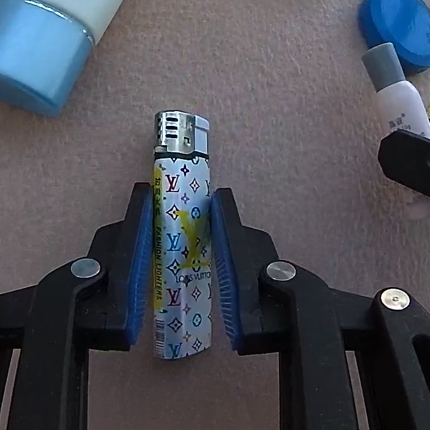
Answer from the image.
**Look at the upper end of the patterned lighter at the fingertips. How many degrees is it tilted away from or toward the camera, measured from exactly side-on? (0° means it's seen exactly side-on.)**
Toward the camera by 6°

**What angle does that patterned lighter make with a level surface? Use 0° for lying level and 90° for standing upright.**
5°

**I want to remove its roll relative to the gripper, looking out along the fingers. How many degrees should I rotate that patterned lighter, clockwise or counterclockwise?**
Turn it clockwise by 1°

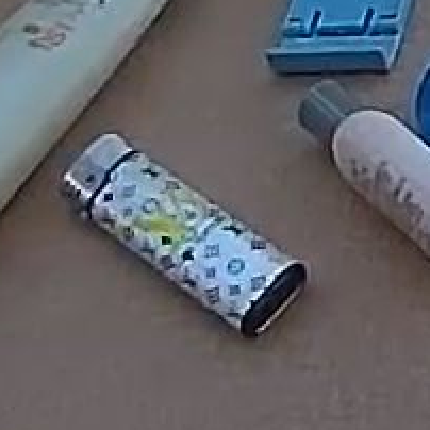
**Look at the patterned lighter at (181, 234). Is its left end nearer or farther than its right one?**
Farther

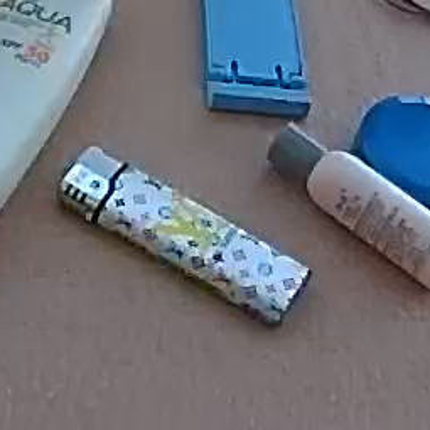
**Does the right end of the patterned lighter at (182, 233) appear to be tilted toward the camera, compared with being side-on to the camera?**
Yes

